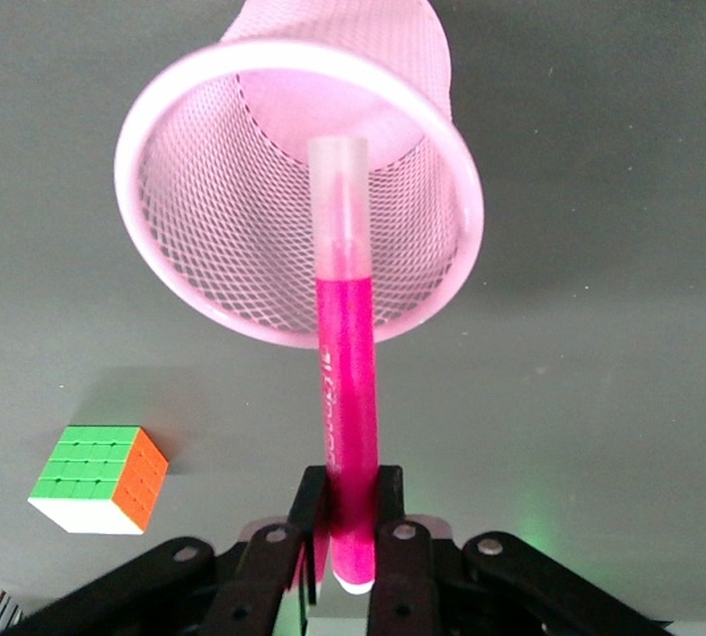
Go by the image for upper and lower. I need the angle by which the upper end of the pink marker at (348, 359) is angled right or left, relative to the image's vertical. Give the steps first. Ends: upper (338, 136); lower (358, 593)
Result: Left by 3 deg
